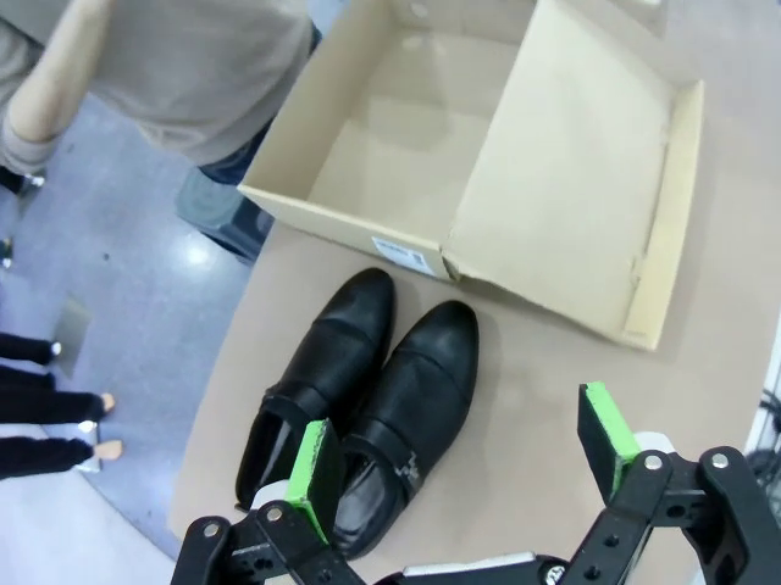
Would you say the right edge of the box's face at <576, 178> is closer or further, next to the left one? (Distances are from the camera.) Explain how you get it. Normal (right, down, forward): x=0.30, y=0.02, z=-0.95
Result: Further.
